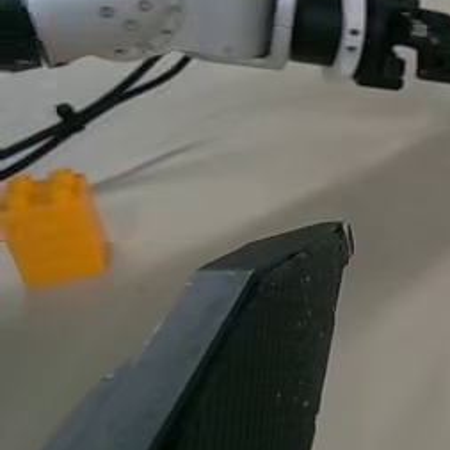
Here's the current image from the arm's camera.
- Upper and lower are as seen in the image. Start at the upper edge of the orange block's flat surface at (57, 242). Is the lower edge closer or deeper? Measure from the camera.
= Deeper.
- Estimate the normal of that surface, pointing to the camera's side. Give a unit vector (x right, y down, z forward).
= [0.14, 0.49, -0.86]
